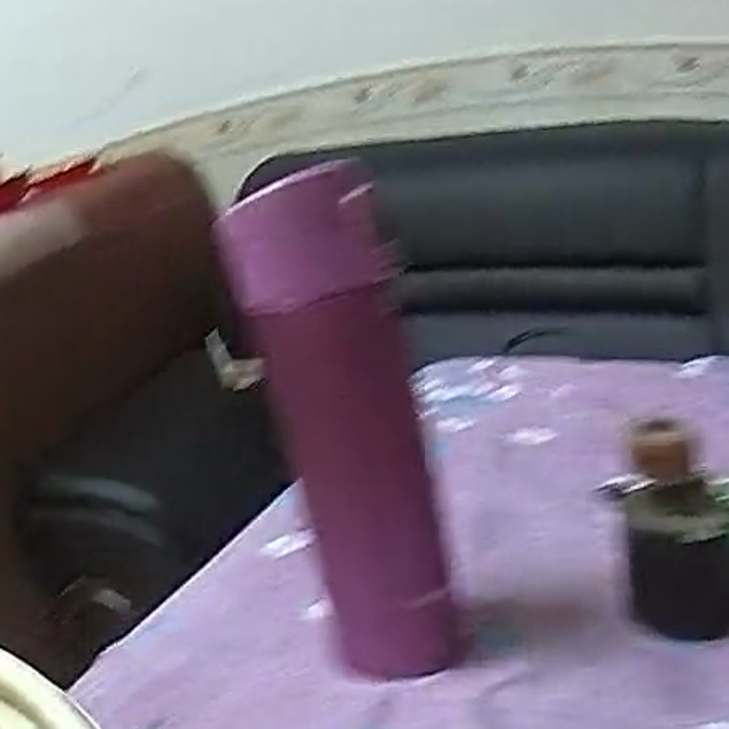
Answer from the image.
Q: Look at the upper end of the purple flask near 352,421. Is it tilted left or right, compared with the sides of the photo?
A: Left
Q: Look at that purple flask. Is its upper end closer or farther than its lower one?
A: Closer
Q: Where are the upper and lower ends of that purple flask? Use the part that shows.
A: 286,170 and 399,680
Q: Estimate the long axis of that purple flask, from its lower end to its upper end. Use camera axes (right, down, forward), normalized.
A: [-0.17, -0.96, -0.21]
